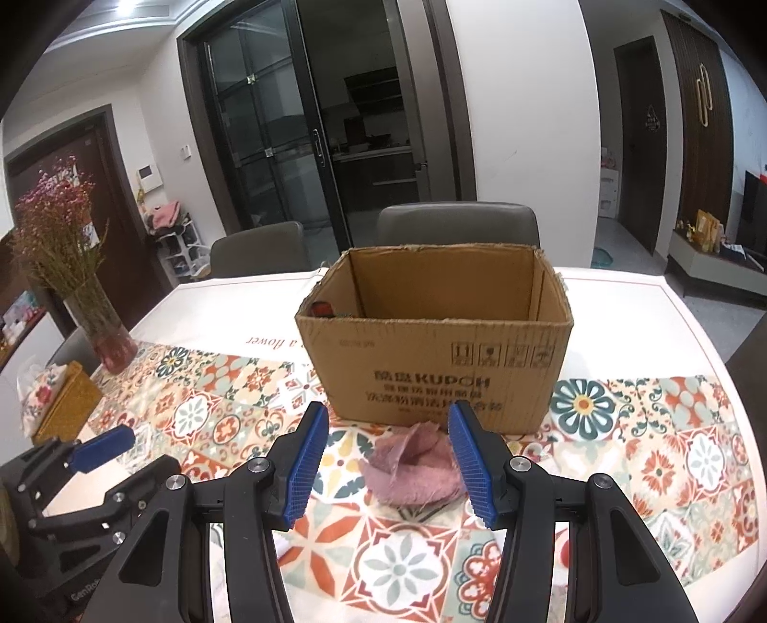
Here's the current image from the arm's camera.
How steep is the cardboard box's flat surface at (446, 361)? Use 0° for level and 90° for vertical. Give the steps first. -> Normal (right, down, forward): (-0.26, 0.58, -0.77)
Up: (-0.18, -0.81, -0.57)
Result: 89°
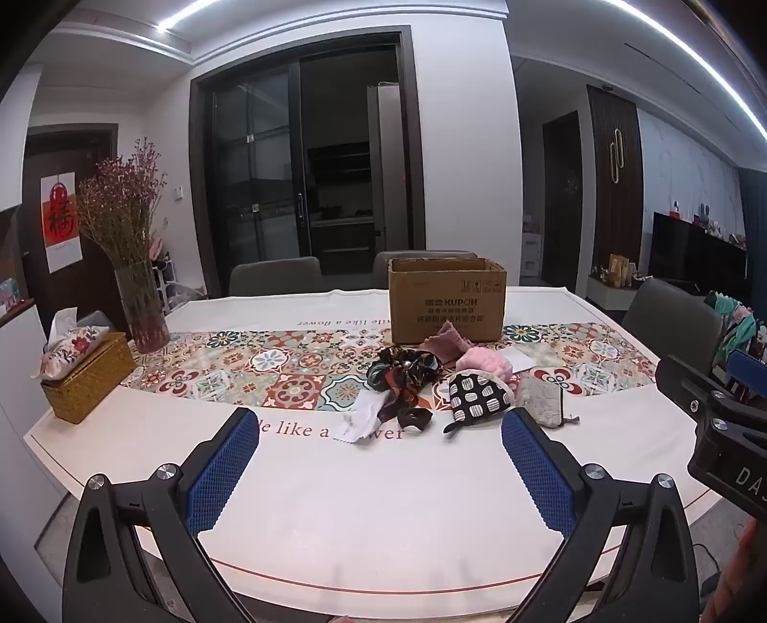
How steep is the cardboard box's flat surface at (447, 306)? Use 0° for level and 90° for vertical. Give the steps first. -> Normal (right, down, forward): (-0.06, 0.37, -0.93)
Up: (-0.05, -0.92, -0.38)
Result: 89°
